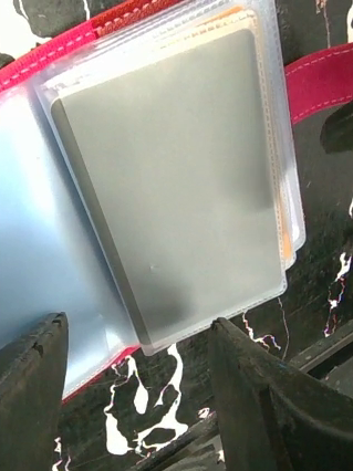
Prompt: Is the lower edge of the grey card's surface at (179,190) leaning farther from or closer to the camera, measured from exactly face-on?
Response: Farther from the camera.

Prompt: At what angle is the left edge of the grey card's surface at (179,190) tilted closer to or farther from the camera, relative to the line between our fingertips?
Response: Closer to the camera by 17 degrees.

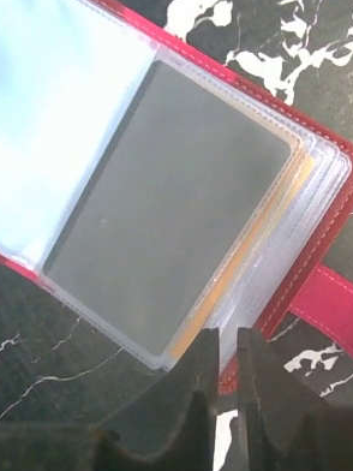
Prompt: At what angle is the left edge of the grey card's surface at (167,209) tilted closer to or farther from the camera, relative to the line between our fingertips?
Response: Farther from the camera by 14 degrees.

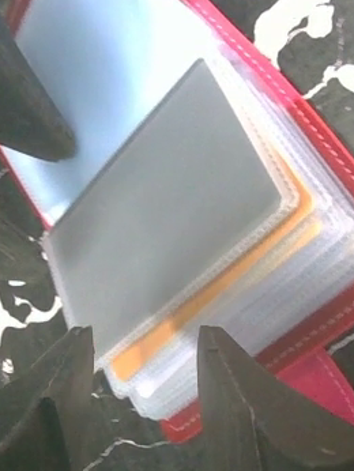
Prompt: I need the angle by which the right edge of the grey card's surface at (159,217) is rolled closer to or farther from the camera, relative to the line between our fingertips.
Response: Closer to the camera by 45 degrees.

